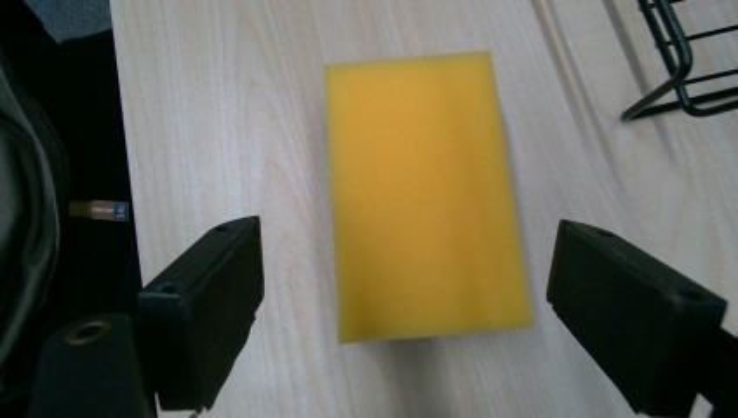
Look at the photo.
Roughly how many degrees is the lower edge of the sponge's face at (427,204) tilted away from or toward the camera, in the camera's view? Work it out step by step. Normal (right, down, forward): x=-0.04, y=-0.19, z=-0.98
Result: 12° toward
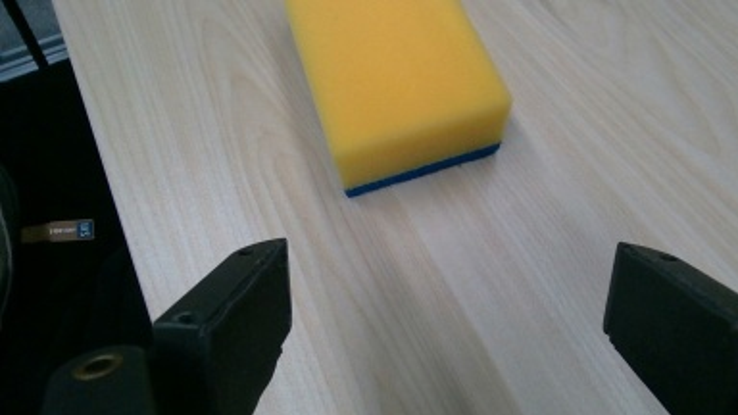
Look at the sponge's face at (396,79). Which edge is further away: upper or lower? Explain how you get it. Normal (right, down, forward): x=-0.10, y=-0.39, z=-0.92
Result: upper
